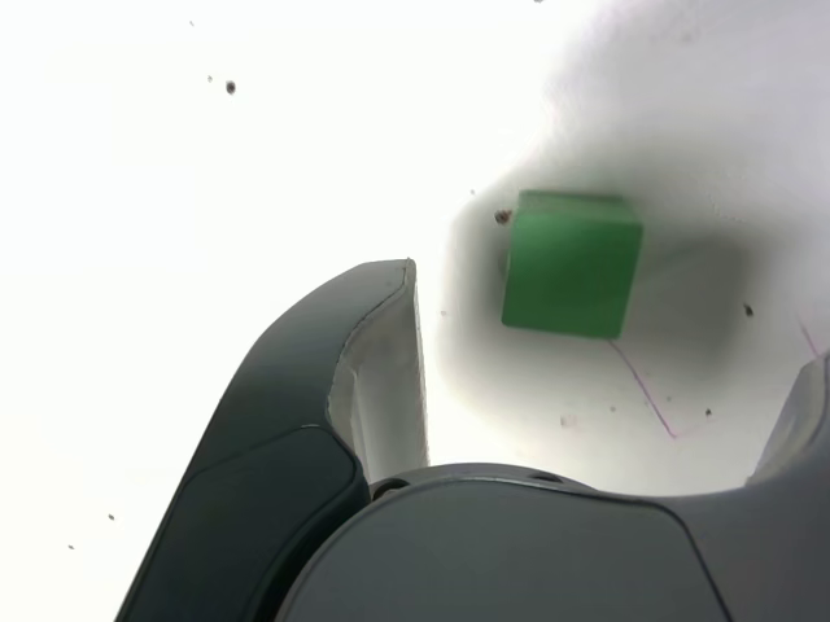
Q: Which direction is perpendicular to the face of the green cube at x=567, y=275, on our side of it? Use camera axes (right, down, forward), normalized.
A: (-0.19, 0.41, -0.89)
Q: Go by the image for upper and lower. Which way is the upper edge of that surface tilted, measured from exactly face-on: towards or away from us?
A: towards
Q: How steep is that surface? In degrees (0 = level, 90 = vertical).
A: 2 degrees
